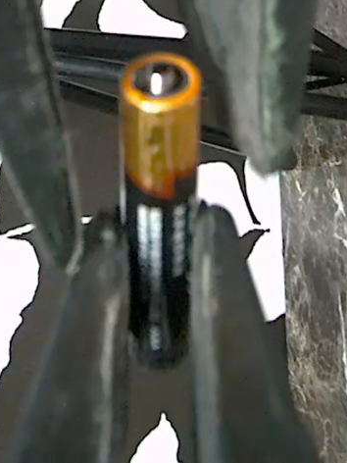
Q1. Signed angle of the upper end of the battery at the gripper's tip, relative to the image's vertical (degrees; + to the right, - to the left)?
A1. 1

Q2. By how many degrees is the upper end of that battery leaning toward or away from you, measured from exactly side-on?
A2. Toward me by 45 deg

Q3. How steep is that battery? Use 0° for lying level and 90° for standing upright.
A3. 13 deg

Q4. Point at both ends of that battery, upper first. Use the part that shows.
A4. (x=162, y=53) and (x=154, y=365)

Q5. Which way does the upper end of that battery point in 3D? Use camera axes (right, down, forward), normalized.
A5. (0.03, -0.70, -0.71)

